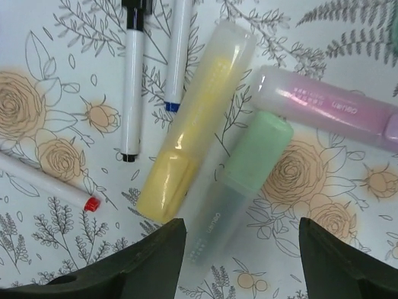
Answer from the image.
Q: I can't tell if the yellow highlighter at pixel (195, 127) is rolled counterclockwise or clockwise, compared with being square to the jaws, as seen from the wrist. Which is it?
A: Clockwise.
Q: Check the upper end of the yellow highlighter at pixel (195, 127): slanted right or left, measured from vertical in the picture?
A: Right.
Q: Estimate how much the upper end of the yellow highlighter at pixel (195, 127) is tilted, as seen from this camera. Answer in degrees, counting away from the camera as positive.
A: -2
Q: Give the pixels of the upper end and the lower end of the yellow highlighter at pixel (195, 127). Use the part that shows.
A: (239, 26) and (154, 221)
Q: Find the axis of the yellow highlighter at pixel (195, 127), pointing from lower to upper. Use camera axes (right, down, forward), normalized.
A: (0.41, -0.91, -0.09)
